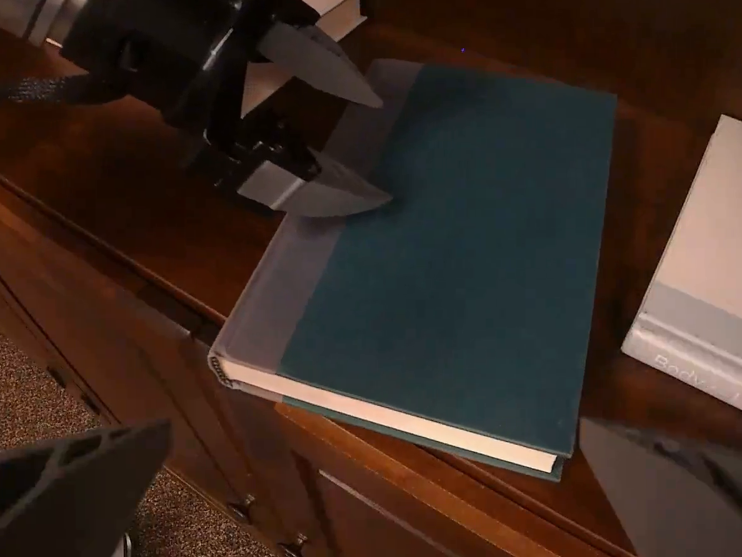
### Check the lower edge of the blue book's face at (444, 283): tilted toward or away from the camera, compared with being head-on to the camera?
toward

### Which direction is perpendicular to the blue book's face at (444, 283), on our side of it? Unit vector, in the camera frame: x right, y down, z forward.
x=-0.05, y=-0.61, z=-0.79

